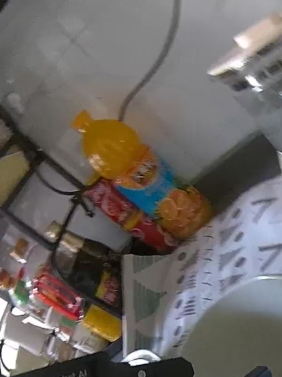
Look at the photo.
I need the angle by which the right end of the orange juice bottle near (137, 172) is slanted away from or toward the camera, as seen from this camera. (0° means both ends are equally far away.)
away by 7 deg
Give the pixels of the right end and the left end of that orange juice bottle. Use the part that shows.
(201, 229) and (77, 115)
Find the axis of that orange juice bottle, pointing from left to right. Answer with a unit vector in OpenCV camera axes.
[0.76, 0.64, 0.15]
